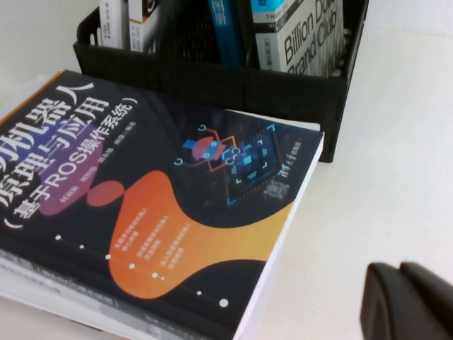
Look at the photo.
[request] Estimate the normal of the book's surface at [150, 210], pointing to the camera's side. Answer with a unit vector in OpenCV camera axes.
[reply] [-0.05, -0.70, -0.72]
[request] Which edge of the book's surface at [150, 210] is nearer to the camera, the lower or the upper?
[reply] the lower edge
